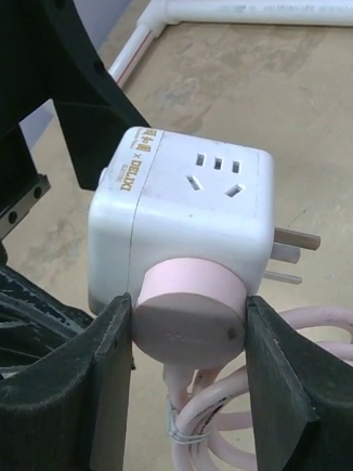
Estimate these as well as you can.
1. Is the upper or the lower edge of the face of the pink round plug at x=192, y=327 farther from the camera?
Lower
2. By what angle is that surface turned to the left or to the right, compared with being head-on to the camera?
Left by 4 deg
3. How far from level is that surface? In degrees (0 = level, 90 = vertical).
67 deg
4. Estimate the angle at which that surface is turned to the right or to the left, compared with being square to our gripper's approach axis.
Left by 2 deg
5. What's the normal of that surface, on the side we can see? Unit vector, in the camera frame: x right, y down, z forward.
x=-0.07, y=0.56, z=-0.83
